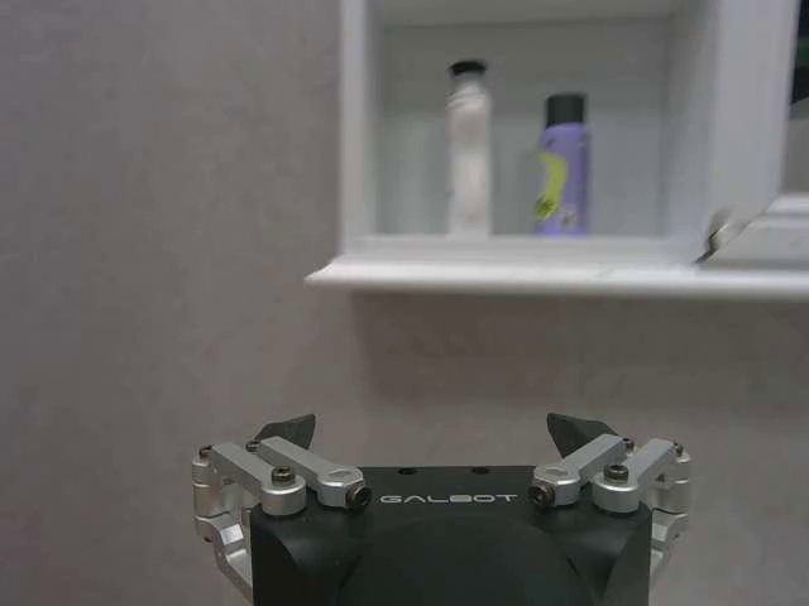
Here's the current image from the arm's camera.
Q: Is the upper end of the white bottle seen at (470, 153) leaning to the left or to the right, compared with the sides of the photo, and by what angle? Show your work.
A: Ends: upper (468, 61); lower (473, 237)
Result: 2° left
